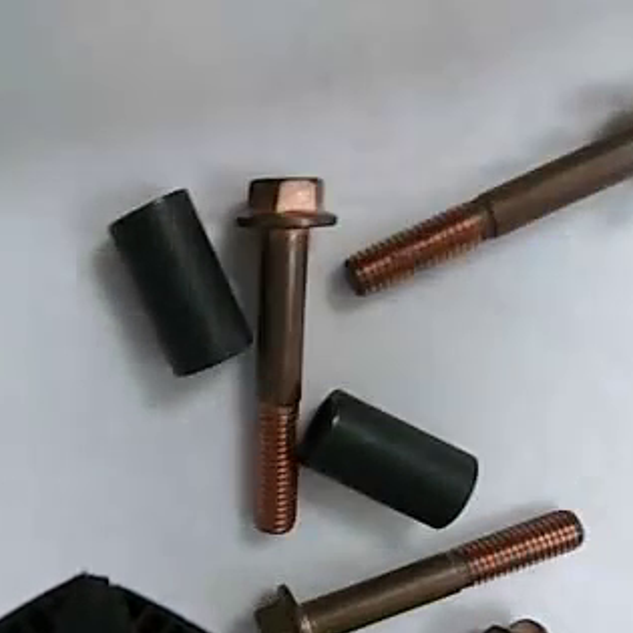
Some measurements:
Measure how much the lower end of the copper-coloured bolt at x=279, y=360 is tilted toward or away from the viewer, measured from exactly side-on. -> 10 deg away.
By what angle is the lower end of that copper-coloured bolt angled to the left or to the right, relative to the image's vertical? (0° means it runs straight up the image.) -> 2 deg left.
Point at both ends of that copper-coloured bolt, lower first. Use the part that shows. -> x=273, y=533 and x=286, y=178
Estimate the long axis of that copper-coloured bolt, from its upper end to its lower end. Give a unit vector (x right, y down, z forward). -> [-0.03, 0.99, 0.12]
